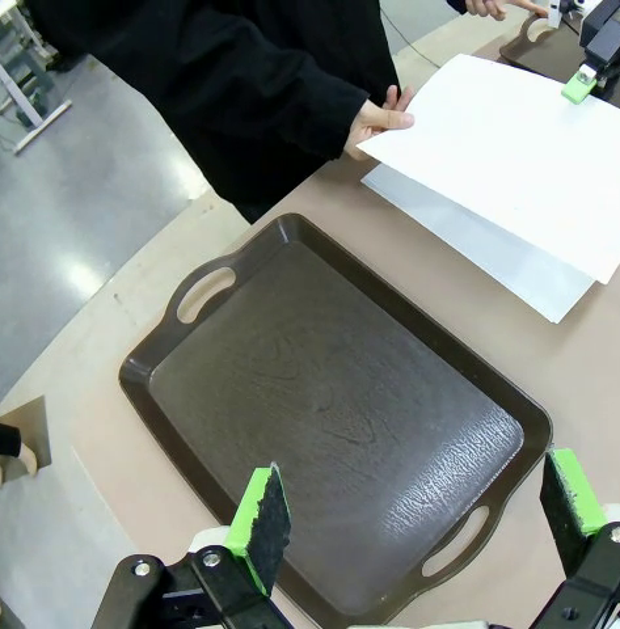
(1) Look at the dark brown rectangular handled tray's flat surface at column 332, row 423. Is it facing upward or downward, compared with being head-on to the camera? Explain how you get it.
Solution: Normal (right, down, forward): [-0.24, -0.42, -0.88]
Result: up
